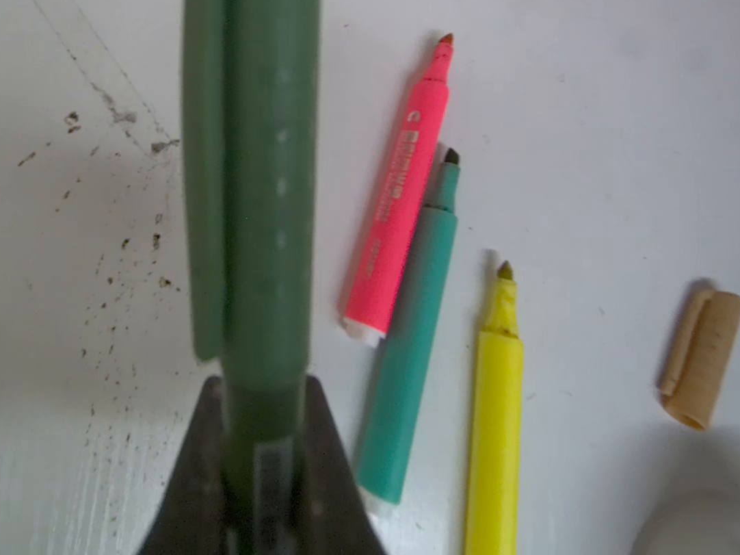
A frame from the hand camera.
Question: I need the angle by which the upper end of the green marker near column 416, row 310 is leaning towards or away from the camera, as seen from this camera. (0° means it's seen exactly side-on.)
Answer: 5° away from the camera

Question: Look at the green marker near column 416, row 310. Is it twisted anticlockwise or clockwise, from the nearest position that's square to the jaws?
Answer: clockwise

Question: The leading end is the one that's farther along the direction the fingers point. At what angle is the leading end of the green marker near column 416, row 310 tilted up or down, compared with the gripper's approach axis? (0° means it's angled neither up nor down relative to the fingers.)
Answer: 47° up

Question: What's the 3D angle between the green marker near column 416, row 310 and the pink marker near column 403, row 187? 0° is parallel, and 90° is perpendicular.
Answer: 2°

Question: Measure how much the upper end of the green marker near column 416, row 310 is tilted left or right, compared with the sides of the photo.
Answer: 12° right

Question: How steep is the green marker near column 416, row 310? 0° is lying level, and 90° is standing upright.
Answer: 0°

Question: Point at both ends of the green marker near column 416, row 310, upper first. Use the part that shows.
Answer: column 451, row 149 and column 375, row 498

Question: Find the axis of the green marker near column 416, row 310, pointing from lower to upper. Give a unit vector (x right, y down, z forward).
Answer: x=0.28, y=-0.95, z=0.10

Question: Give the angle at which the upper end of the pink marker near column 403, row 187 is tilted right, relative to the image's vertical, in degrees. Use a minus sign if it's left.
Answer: 15

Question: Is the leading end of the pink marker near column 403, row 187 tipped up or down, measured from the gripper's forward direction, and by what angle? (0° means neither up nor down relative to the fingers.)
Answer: 46° up

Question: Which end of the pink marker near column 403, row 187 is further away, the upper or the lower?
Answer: the upper end

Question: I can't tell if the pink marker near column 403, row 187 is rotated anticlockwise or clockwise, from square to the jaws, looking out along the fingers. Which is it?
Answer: clockwise

